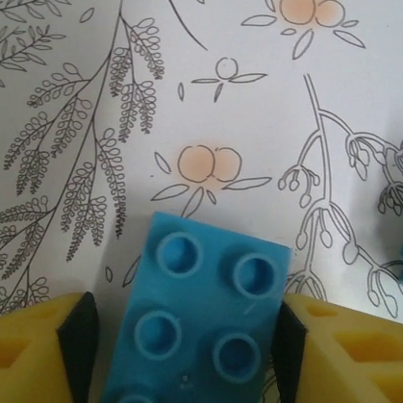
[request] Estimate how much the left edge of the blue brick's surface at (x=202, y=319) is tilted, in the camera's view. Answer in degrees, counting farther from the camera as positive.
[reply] -4
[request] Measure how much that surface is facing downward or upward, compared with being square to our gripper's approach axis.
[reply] 35° up
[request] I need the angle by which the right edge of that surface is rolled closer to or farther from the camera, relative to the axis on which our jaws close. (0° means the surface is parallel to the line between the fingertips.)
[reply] 1° farther
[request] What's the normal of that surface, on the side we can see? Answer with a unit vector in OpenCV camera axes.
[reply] [0.07, -0.08, -0.99]
